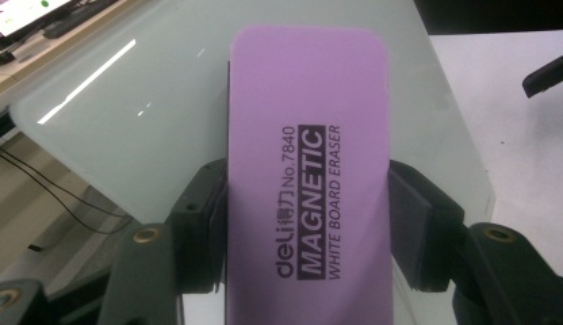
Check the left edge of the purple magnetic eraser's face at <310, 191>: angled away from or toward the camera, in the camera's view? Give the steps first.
Normal (right, down, forward): x=0.11, y=-0.07, z=-0.99
Result: Toward
